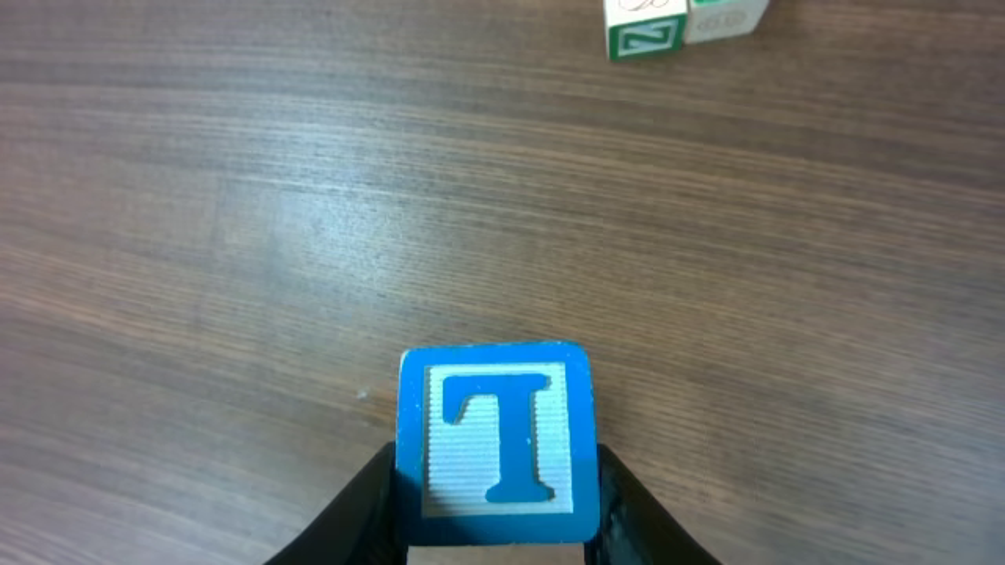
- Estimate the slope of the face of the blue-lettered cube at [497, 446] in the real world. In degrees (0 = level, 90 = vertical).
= 16 deg
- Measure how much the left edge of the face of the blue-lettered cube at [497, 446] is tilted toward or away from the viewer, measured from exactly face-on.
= Away by 2 deg
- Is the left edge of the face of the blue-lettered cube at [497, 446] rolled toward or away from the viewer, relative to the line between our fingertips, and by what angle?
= Away by 2 deg
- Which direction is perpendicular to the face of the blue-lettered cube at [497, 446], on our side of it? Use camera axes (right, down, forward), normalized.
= x=-0.02, y=-0.26, z=-0.97
